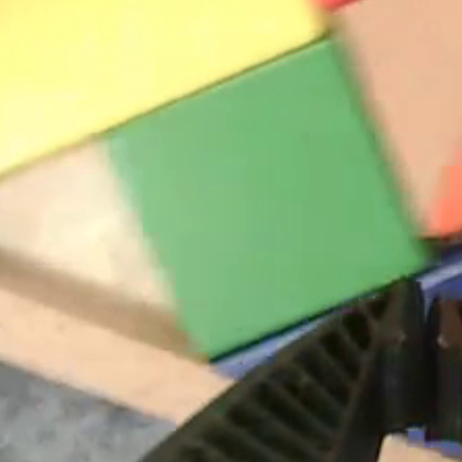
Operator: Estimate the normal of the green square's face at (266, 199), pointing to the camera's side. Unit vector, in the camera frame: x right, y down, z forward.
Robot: [-0.23, 0.22, -0.95]
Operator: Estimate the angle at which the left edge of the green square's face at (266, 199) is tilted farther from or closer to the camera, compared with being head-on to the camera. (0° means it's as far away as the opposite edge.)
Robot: 11° farther from the camera.
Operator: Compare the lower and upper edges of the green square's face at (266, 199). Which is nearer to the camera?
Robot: The upper edge.
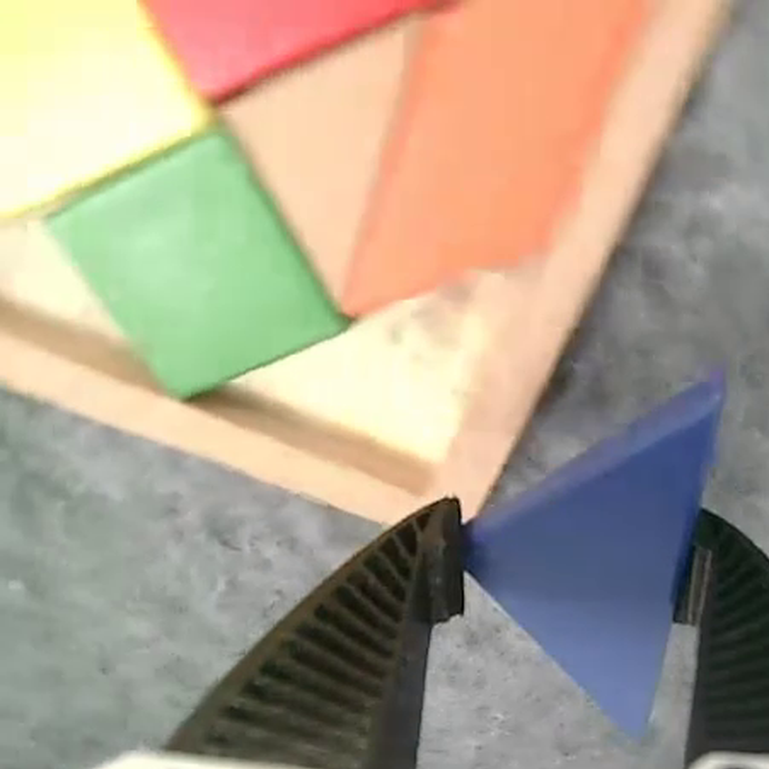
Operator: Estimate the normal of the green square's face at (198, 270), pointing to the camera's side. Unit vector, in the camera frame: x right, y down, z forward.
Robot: [-0.18, 0.46, -0.87]
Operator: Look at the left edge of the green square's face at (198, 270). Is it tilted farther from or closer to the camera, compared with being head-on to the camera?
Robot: Farther from the camera.
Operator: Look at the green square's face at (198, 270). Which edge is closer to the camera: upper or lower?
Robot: The upper edge.
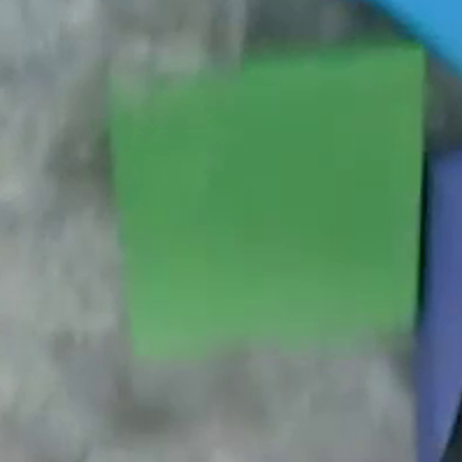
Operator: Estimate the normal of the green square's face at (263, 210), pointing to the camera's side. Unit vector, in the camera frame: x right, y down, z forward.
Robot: [0.16, 0.44, -0.88]
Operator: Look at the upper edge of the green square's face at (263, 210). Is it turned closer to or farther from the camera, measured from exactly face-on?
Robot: Closer to the camera.
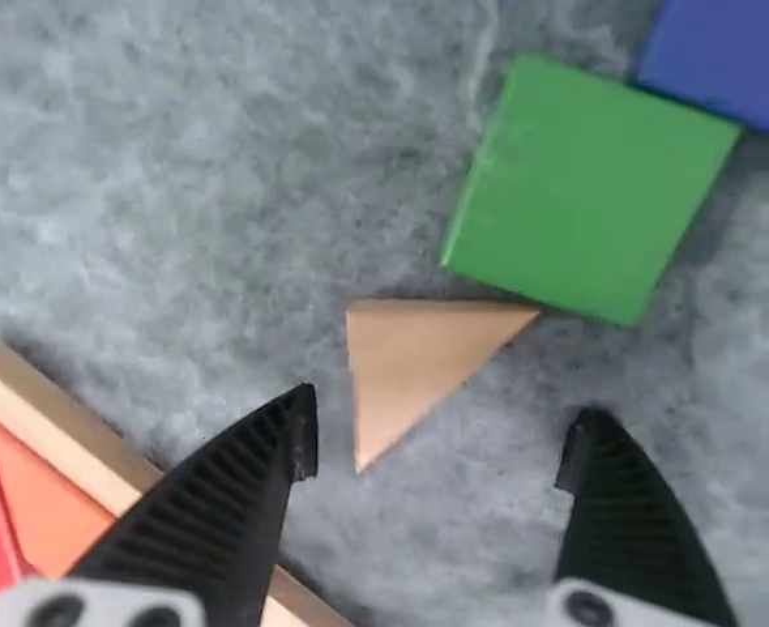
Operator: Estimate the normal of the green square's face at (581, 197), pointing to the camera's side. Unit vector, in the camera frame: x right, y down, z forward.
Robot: [-0.10, 0.32, -0.94]
